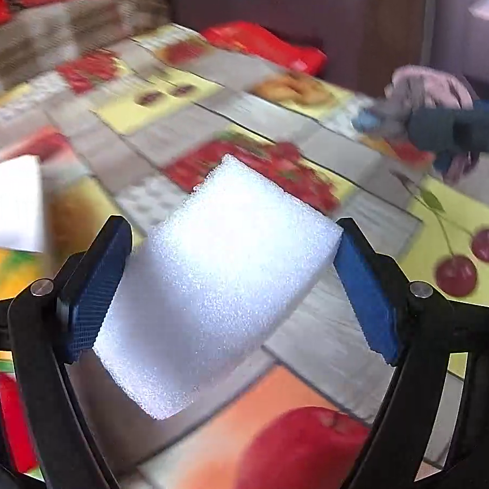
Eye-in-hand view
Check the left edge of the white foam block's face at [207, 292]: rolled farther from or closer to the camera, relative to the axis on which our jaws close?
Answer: Farther.
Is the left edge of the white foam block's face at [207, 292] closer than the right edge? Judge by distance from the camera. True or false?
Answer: False.
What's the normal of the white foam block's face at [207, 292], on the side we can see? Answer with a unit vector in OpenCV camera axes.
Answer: [-0.09, -0.34, -0.94]
